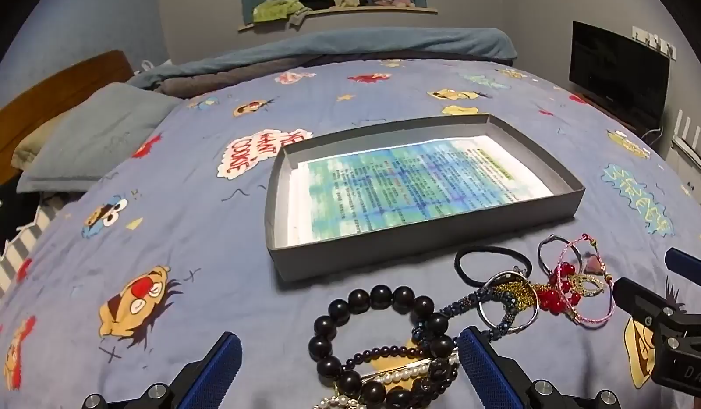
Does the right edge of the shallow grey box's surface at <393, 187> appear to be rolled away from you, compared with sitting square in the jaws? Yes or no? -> No
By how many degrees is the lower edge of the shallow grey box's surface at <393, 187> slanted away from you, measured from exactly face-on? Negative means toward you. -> -55
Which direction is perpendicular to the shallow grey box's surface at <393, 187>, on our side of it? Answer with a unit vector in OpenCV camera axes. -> x=-0.14, y=-0.78, z=-0.61
